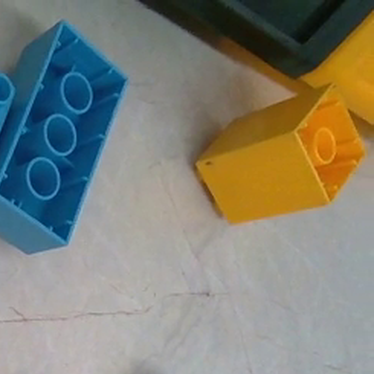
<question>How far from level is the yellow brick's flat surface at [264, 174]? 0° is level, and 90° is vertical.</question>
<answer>88°</answer>
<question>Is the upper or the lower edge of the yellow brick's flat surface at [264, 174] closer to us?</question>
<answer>upper</answer>
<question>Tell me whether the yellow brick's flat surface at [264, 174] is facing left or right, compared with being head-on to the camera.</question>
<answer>left</answer>
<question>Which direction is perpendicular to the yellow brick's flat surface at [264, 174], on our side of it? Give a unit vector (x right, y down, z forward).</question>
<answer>[-0.44, 0.55, -0.71]</answer>
